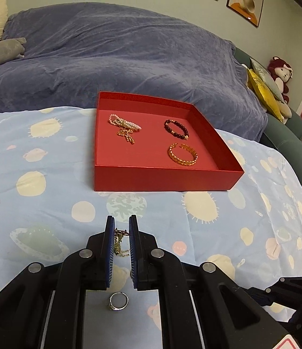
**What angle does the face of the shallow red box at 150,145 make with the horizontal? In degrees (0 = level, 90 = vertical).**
1 degree

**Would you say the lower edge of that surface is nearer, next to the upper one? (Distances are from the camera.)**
Yep

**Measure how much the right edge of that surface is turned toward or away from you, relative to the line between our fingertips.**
7 degrees away

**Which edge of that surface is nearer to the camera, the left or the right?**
Left

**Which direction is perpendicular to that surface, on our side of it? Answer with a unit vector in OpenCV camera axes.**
[0.26, -0.65, -0.72]

